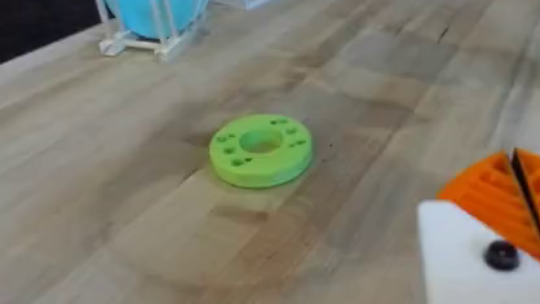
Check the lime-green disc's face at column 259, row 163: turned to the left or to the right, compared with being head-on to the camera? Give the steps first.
Normal (right, down, forward): x=-0.10, y=-0.78, z=-0.62
Result: To the left

